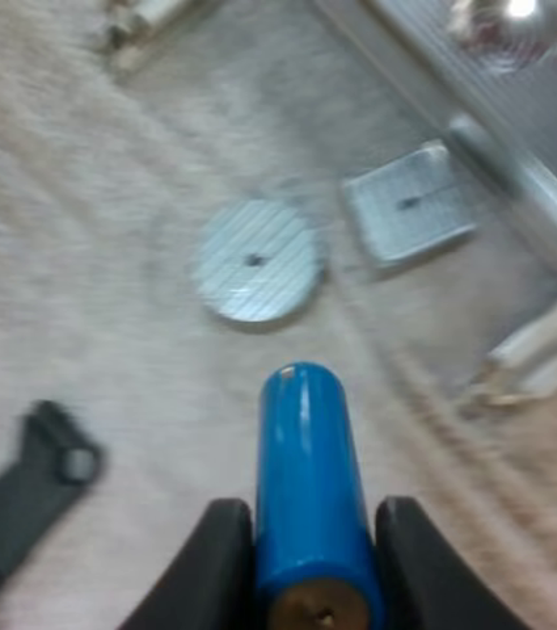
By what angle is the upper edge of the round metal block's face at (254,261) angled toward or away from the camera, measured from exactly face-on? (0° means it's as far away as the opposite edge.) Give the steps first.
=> Normal (right, down, forward): [-0.09, -0.20, -0.98]
Result: 15° away
